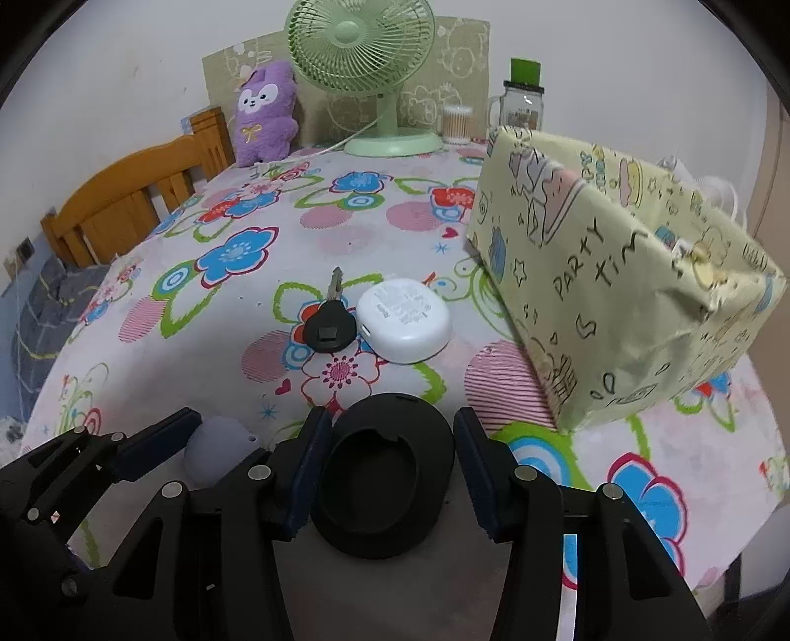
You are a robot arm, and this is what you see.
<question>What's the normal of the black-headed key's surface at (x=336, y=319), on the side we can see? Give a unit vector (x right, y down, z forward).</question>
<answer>[-0.07, -0.69, -0.72]</answer>
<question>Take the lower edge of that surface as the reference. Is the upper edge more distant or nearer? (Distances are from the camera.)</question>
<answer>More distant.</answer>
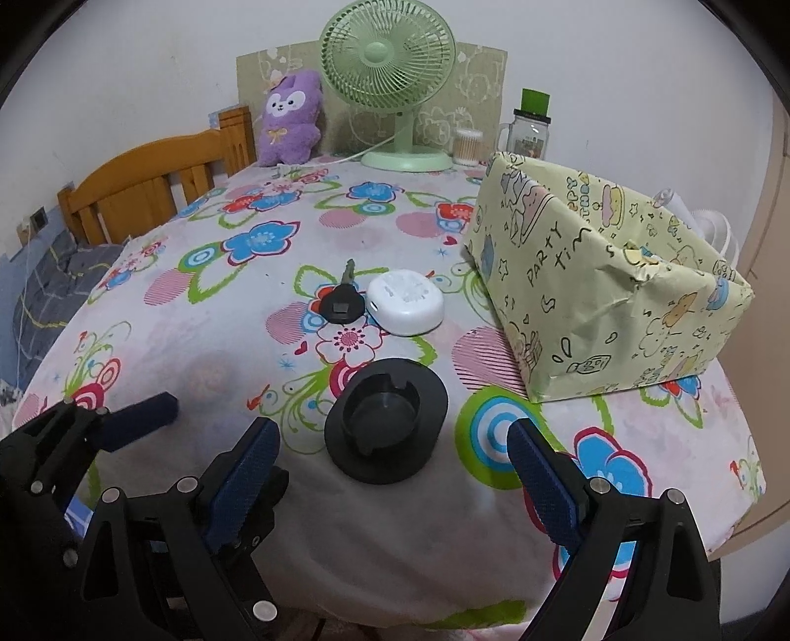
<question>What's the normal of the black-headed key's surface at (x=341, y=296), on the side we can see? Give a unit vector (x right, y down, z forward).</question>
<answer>[0.02, -0.74, -0.68]</answer>
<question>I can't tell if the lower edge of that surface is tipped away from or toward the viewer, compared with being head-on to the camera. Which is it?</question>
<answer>Toward the viewer.</answer>
